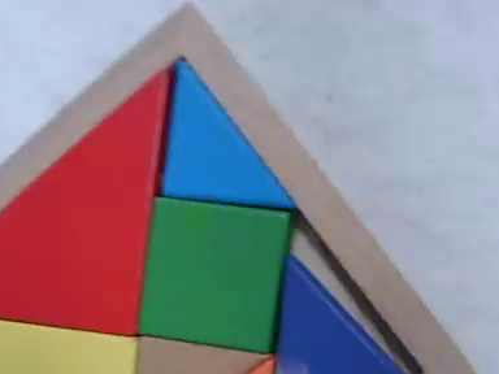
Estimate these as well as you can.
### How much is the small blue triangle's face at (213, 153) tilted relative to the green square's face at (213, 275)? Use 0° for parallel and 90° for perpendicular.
2°

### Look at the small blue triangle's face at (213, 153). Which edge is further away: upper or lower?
the upper edge

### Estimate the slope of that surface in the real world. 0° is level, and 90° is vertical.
1°

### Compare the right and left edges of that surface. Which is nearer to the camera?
the right edge

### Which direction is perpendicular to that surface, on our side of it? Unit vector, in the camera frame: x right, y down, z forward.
x=-0.28, y=-0.19, z=-0.94

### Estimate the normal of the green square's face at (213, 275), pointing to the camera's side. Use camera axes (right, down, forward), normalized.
x=-0.29, y=-0.15, z=-0.95

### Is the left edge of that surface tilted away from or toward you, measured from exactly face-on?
away from me

